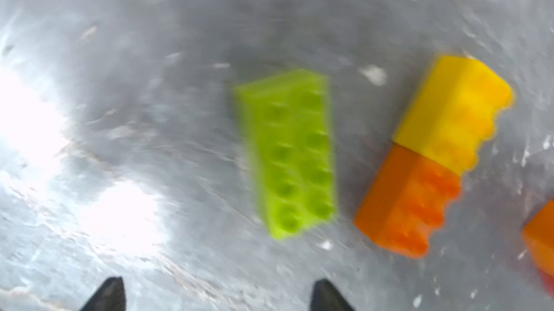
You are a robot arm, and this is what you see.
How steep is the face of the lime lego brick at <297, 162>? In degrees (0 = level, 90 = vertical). 3 deg
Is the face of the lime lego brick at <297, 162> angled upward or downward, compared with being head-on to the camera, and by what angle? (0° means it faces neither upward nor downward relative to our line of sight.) downward by 26 deg
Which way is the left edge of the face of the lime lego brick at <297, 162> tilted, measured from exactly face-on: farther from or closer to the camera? closer to the camera
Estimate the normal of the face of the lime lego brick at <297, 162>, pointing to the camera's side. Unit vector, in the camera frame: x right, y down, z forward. (0.39, 0.38, -0.84)
